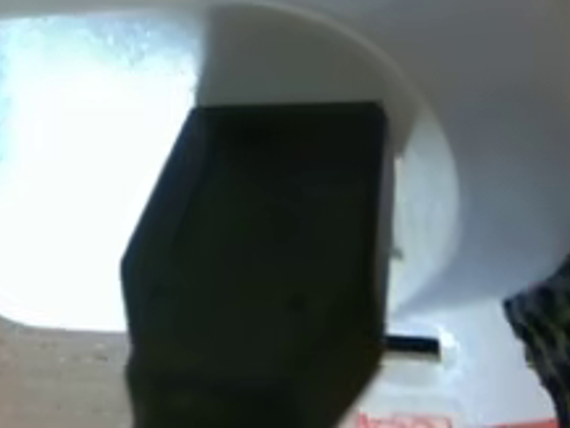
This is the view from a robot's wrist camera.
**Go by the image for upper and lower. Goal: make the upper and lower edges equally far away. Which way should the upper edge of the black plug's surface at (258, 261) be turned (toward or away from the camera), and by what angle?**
Turn it 48 deg toward the camera

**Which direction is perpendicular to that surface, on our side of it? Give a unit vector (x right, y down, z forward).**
x=-0.06, y=-0.77, z=-0.63

